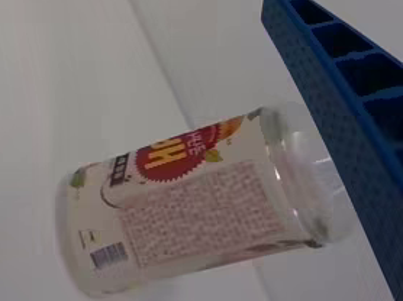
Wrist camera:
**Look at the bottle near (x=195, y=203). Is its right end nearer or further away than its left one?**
Nearer

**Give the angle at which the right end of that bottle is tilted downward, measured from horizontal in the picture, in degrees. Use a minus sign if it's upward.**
-15

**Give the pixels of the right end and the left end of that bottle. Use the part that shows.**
(x=334, y=164) and (x=60, y=240)

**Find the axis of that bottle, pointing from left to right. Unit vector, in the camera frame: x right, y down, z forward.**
(0.89, -0.30, -0.35)

